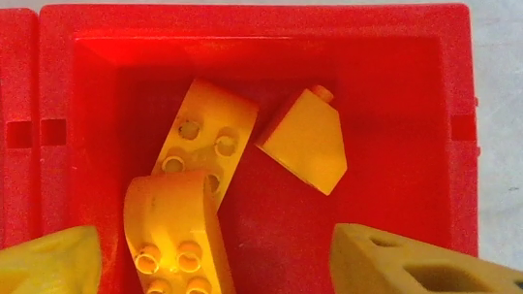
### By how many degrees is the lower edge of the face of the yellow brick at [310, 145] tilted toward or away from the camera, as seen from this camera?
away from the camera by 4°

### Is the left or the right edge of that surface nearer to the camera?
the left edge

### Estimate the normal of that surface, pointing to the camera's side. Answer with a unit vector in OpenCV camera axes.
x=0.11, y=0.07, z=-0.99

